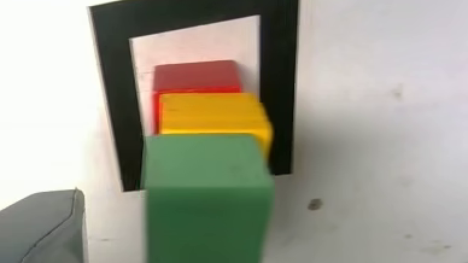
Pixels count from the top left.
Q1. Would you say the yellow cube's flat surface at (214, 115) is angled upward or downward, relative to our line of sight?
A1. Upward

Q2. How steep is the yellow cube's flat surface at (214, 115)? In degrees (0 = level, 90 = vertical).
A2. 89°

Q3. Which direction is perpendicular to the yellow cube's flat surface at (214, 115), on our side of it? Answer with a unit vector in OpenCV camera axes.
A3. [0.09, -0.92, -0.38]

